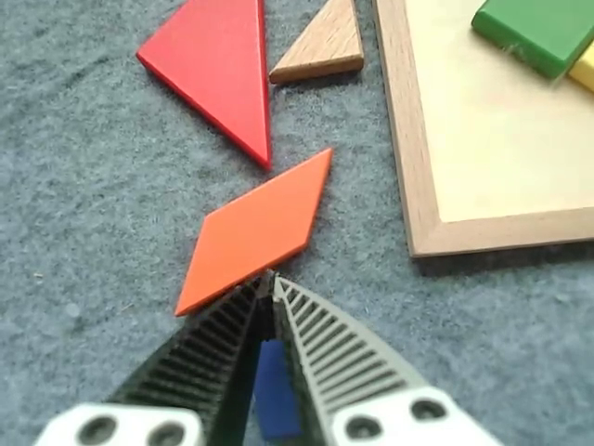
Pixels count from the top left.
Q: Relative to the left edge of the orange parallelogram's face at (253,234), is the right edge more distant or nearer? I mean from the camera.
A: nearer
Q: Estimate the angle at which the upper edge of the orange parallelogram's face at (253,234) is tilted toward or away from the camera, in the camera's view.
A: 12° away from the camera
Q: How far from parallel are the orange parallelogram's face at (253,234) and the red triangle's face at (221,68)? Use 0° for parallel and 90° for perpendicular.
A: 1°
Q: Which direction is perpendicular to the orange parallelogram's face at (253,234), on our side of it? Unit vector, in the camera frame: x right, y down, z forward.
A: (-0.11, -0.22, -0.97)
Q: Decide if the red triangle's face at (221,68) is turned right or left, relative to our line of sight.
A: left
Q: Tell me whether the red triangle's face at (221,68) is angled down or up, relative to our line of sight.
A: up
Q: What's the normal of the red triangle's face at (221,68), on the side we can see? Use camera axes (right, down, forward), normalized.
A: (-0.10, -0.22, -0.97)
